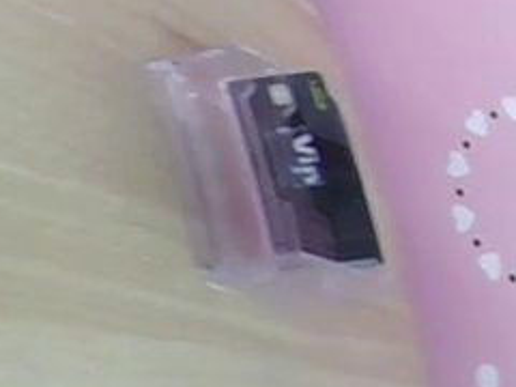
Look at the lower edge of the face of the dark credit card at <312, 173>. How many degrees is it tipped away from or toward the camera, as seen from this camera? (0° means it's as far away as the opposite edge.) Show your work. Normal (right, down, forward): (0.08, -0.38, -0.92)
Result: Toward the camera by 24 degrees
